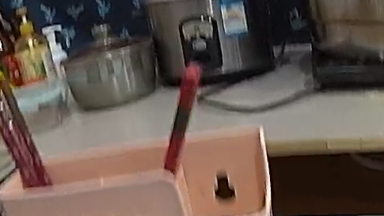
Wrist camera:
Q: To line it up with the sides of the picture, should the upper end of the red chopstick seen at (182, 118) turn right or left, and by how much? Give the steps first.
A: Ends: upper (195, 63); lower (169, 172)
Result: turn it left by 14°
